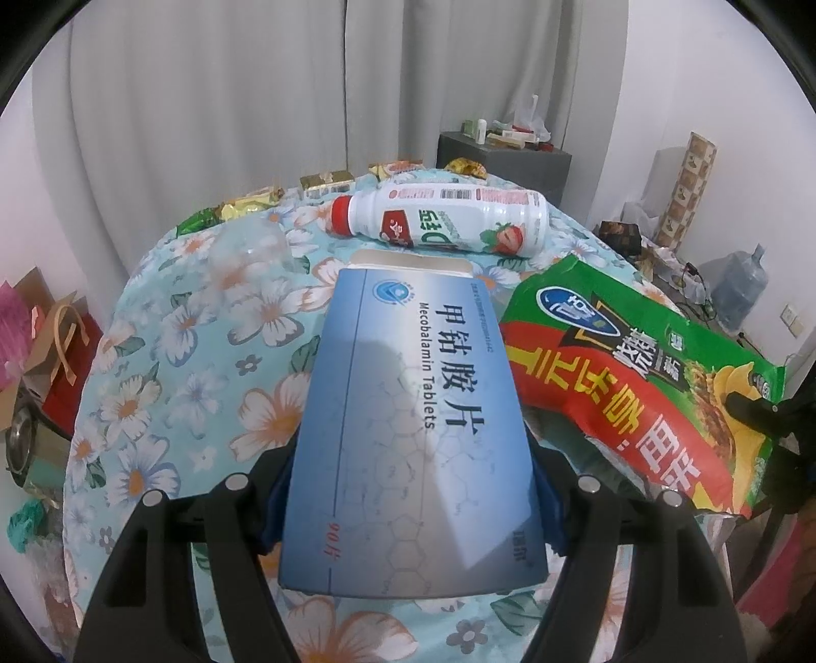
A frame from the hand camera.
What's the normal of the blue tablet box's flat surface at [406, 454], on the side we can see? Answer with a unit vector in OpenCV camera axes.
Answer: x=0.09, y=-0.69, z=-0.71
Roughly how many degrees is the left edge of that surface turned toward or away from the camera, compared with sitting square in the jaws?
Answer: Toward the camera by 4 degrees
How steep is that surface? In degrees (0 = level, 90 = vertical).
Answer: 4 degrees
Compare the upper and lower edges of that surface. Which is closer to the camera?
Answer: The lower edge
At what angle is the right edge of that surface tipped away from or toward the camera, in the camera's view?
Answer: Away from the camera by 5 degrees
